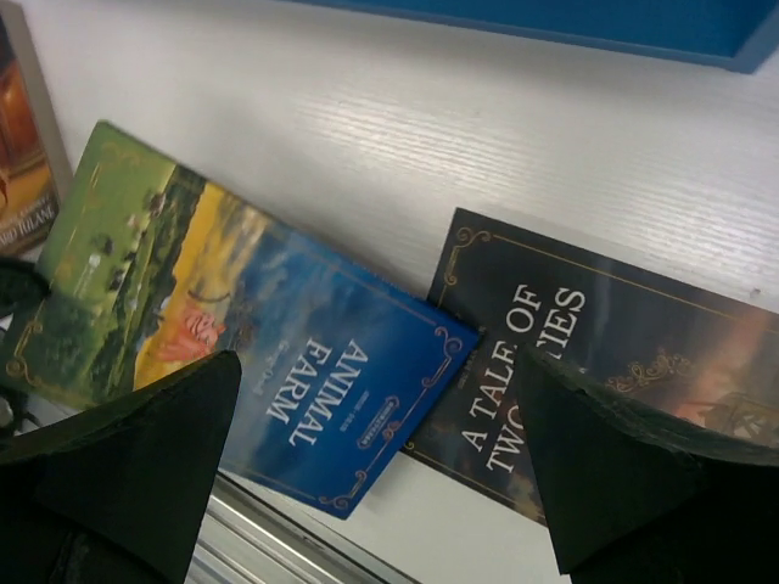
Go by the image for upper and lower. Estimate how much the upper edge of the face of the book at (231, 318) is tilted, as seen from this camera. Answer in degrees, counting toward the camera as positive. 21
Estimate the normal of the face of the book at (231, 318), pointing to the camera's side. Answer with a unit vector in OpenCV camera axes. (0.02, 0.30, -0.95)
